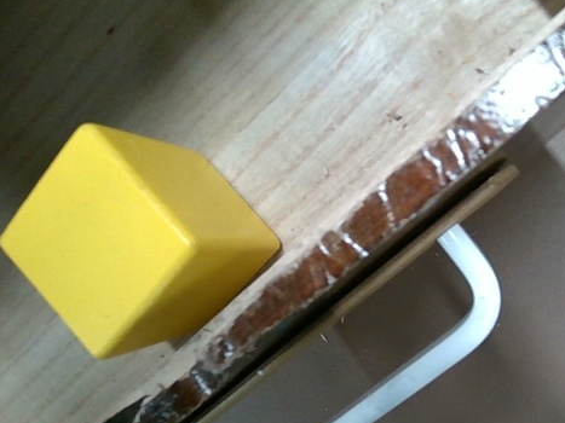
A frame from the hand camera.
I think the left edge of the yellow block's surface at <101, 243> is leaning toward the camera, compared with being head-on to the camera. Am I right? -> No.
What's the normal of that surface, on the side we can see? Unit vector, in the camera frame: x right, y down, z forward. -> [-0.41, -0.05, -0.91]
